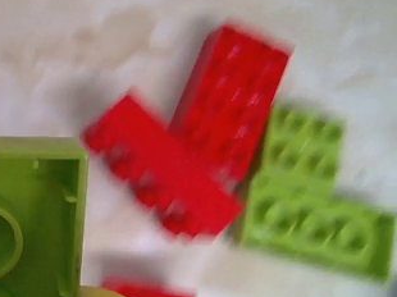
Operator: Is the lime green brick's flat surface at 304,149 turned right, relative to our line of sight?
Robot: Yes.
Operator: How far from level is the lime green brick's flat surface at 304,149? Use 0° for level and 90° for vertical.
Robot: 3 degrees.
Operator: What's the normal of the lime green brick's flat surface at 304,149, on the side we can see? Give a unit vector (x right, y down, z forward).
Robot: (0.38, -0.10, -0.92)
